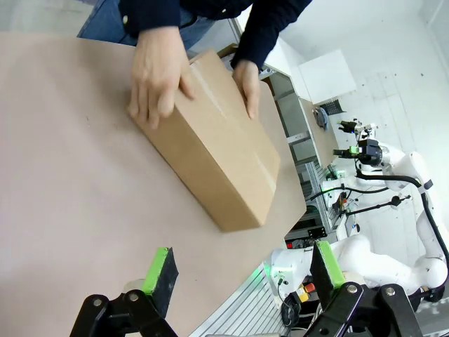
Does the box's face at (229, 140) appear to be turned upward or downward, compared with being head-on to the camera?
Upward
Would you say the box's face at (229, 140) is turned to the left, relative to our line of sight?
No
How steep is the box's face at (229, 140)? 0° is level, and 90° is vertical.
2°
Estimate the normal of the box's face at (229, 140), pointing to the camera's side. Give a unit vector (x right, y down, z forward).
x=0.78, y=-0.29, z=-0.55
